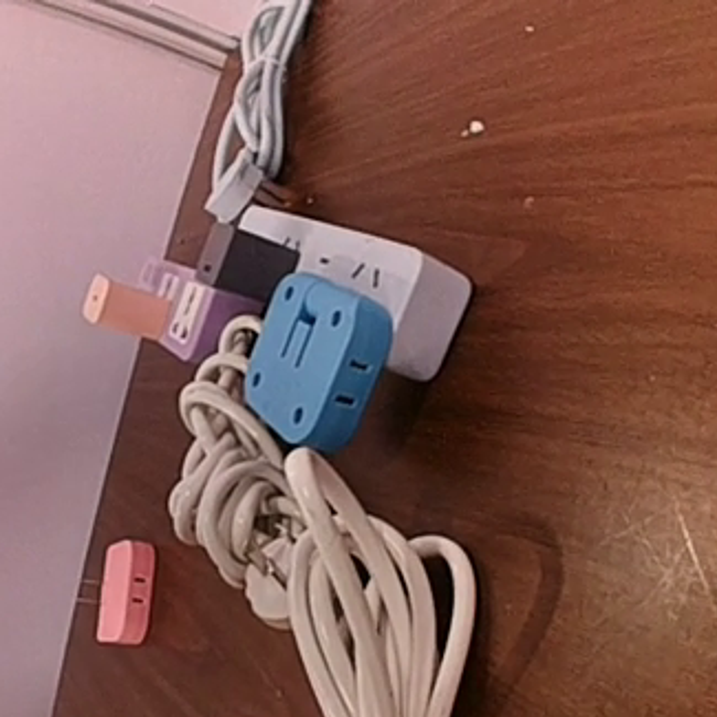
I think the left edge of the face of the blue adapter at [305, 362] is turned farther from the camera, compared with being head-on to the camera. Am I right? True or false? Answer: true
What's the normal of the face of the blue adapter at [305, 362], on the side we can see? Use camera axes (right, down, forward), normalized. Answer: x=-0.79, y=-0.27, z=-0.55
